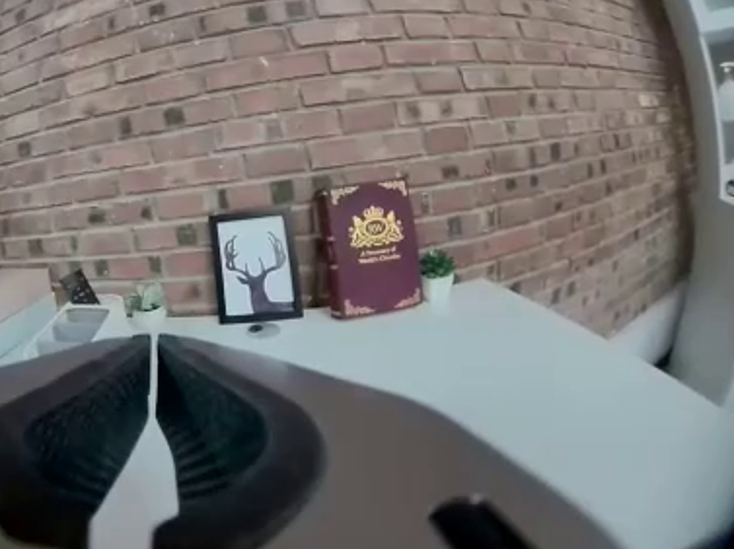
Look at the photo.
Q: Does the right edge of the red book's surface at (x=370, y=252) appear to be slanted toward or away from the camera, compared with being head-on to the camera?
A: Away.
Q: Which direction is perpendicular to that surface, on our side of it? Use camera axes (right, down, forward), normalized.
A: (0.40, 0.08, -0.91)
